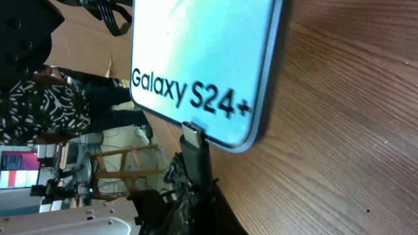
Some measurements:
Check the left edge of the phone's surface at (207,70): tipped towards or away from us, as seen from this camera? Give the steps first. Normal (right, down, forward): x=-0.69, y=0.06, z=-0.72
Result: Away from us
